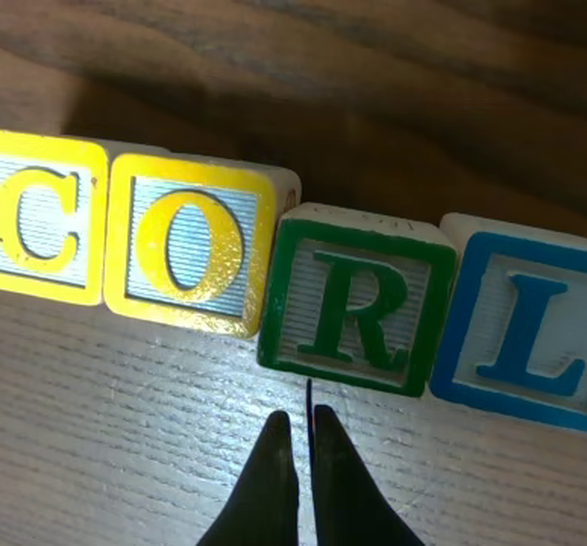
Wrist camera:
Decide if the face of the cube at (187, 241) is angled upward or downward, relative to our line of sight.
Downward

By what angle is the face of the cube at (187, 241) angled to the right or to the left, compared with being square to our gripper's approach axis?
To the left by 8°

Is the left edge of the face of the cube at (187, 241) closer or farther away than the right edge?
Farther away

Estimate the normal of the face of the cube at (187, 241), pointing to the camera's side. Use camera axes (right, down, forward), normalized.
x=-0.14, y=0.20, z=-0.97

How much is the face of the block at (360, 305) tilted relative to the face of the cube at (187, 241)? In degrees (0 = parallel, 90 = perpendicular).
0°

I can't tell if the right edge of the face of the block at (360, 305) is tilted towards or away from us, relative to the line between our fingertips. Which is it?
Towards us

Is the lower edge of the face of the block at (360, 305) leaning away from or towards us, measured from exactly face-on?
Away from us

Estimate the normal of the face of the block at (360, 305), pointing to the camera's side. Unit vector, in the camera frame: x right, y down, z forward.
x=-0.14, y=0.19, z=-0.97

